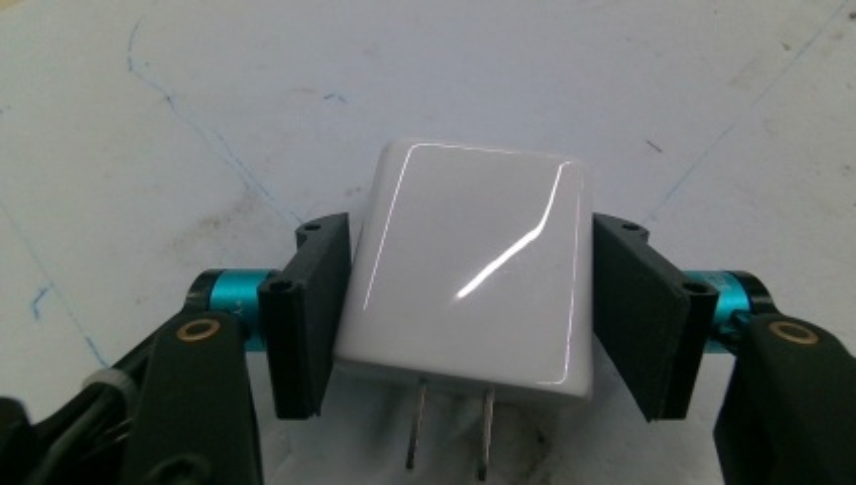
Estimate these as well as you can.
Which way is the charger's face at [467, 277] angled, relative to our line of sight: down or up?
Up.

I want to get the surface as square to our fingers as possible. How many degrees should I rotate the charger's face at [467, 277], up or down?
Turn it 38° down.

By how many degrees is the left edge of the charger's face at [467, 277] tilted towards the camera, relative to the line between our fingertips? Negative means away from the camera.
-3

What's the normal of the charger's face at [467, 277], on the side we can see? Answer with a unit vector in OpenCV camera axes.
[-0.05, -0.35, -0.93]

